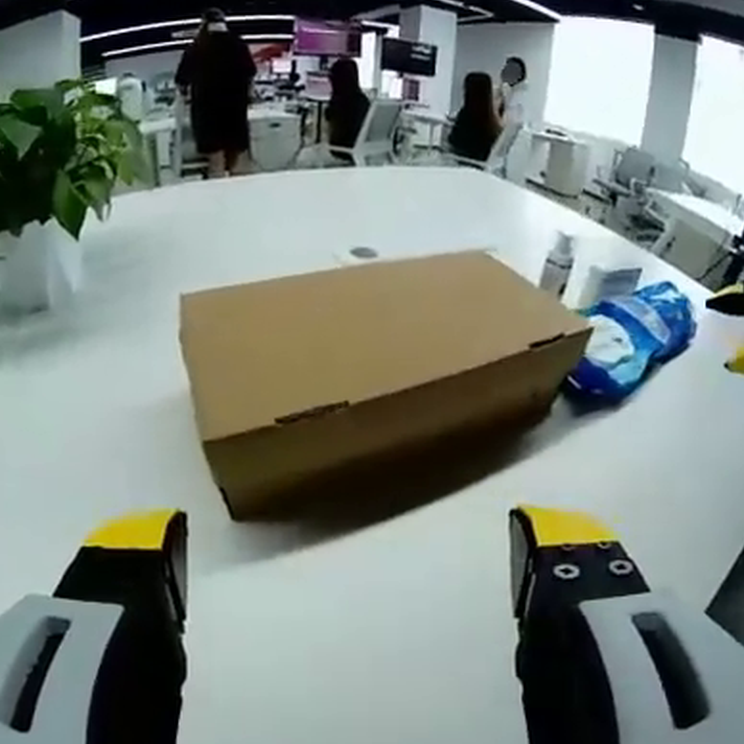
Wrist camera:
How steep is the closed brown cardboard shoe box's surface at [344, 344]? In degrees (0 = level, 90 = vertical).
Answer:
1°
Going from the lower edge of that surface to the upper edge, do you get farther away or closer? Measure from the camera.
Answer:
farther away
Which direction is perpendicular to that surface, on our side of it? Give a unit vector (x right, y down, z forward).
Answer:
(0.08, -0.74, -0.66)
